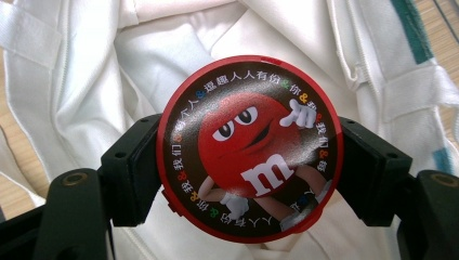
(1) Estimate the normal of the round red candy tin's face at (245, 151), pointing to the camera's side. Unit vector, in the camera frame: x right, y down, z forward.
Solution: [0.01, -0.02, -1.00]
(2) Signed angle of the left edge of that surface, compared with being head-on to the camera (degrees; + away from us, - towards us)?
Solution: -4
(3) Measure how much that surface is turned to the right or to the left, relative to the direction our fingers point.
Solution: to the right by 1 degree
